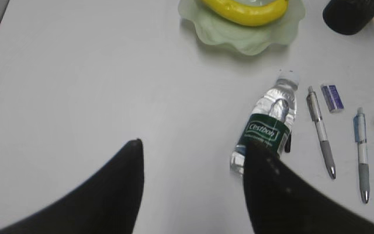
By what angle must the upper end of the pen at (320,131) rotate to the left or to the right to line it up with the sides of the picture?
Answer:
turn it right by 16°
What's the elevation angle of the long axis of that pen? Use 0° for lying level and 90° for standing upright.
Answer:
0°
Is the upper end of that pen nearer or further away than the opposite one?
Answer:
further away
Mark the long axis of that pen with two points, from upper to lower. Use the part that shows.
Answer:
(308,87) and (334,178)
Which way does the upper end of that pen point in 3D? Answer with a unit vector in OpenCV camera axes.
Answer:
x=-0.07, y=-0.94, z=0.33
